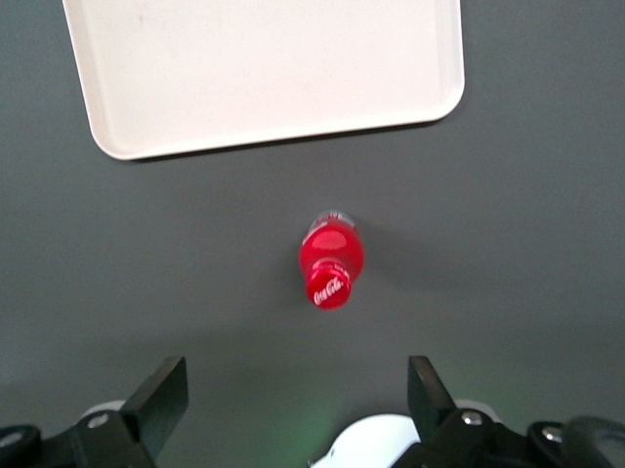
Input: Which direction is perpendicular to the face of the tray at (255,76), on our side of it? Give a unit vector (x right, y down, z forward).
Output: x=-0.05, y=0.17, z=-0.98
